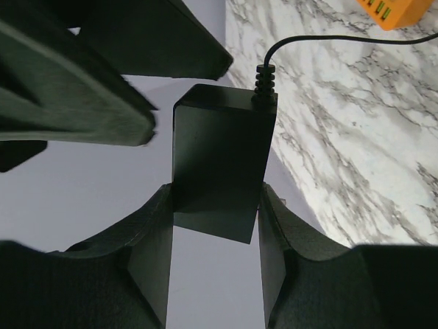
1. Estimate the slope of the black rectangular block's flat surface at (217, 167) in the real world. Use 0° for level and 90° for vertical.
56°
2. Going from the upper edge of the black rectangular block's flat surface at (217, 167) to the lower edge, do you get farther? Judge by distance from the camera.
Yes
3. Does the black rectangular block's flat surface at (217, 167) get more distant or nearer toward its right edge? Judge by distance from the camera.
Nearer
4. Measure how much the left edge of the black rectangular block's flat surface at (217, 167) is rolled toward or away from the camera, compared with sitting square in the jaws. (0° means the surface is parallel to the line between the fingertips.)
Away by 13°
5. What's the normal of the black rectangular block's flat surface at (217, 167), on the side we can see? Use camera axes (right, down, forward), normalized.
[-0.25, 0.49, -0.83]
